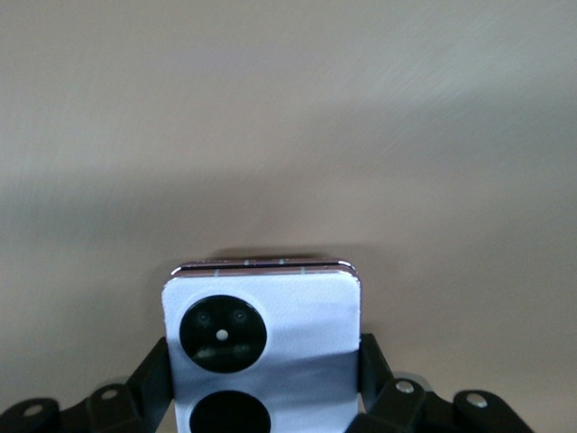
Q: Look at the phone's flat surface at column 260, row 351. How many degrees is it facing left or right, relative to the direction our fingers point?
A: 4 deg right
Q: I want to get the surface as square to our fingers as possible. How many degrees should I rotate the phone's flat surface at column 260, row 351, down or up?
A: turn it 4 deg up
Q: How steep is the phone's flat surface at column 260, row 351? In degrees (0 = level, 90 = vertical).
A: 2 deg
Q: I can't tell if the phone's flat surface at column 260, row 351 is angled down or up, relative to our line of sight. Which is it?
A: down
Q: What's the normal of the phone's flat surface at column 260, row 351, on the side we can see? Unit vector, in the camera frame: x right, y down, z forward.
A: (0.07, 0.17, -0.98)
